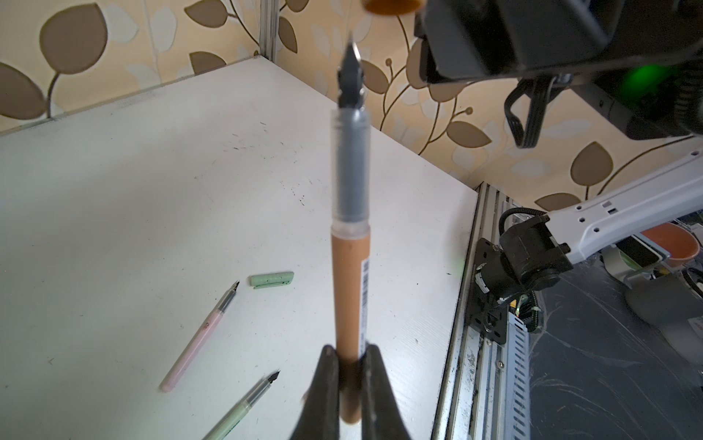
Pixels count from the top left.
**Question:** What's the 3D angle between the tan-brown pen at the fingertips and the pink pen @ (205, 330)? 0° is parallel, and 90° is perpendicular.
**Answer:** 62°.

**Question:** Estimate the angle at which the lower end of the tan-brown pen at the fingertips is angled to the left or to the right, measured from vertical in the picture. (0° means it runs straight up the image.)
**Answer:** 0°.

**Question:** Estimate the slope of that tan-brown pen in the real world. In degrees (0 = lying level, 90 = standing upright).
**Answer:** 54°.

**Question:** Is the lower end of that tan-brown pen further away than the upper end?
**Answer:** Yes.

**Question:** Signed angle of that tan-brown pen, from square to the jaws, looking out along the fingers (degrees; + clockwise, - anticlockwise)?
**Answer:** 0

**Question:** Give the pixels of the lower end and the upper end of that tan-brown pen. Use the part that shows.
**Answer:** (349, 423) and (350, 40)

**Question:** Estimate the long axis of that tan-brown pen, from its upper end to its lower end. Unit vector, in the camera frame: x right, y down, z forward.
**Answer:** (0.00, 0.94, 0.33)

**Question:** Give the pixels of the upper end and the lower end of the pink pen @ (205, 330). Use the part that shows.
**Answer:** (239, 281) and (163, 391)

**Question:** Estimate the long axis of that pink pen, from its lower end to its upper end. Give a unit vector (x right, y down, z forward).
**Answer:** (0.36, -0.71, 0.61)

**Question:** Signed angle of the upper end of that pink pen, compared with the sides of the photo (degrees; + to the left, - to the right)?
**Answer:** -35

